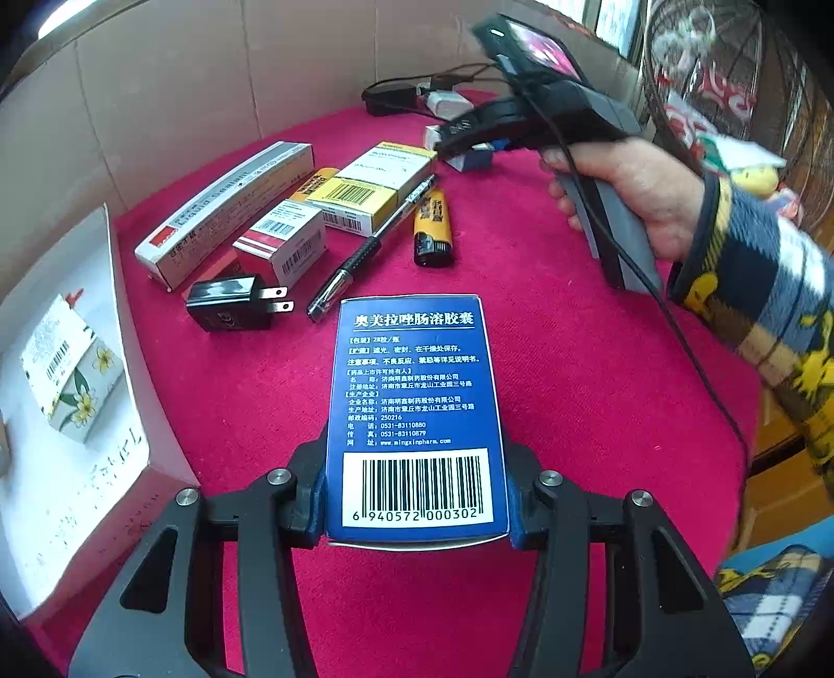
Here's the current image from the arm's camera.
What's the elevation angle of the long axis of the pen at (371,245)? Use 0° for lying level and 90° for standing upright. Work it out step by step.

Ends: upper (437,176); lower (309,318)
Axis, lower to upper (right, down, forward): [0.45, -0.76, 0.47]
Up: [0.07, -0.55, -0.83]
Result: 3 deg.

